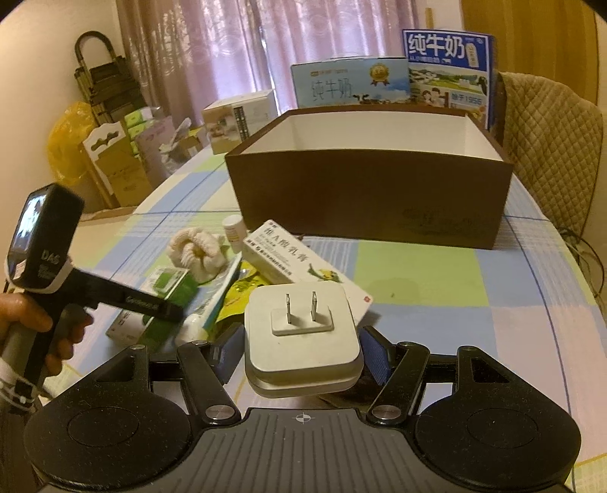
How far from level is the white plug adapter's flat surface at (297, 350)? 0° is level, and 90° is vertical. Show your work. Normal (right, down, forward): (-0.05, -0.78, -0.63)
Up: (-0.15, -0.77, -0.61)
Result: 6°
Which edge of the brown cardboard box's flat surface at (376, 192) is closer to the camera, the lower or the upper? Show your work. Normal (right, down, forward): (-0.29, 0.64, -0.71)
Result: upper
